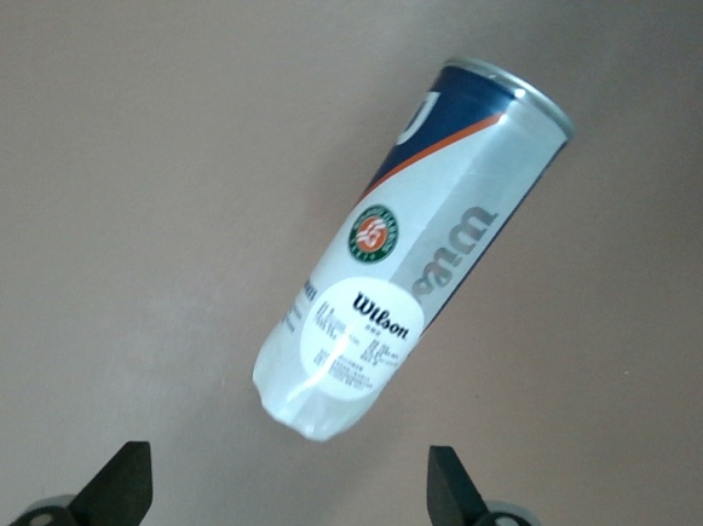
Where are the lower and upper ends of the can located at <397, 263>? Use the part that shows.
<285, 426> and <522, 80>
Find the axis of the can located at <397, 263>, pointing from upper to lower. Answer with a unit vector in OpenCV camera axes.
[-0.54, 0.83, 0.17]
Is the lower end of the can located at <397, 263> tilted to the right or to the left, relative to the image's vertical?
left
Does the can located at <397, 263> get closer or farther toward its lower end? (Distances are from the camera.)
farther
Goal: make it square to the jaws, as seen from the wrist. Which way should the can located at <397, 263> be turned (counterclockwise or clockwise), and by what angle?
turn it CCW by 33 degrees
